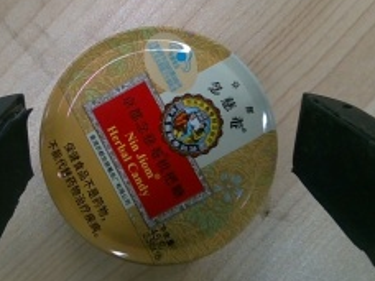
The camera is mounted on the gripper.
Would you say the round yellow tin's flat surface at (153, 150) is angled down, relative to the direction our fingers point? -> no
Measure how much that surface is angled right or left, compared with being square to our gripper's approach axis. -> 2 degrees left
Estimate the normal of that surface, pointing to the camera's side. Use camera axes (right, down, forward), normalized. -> [0.14, -0.02, -0.99]
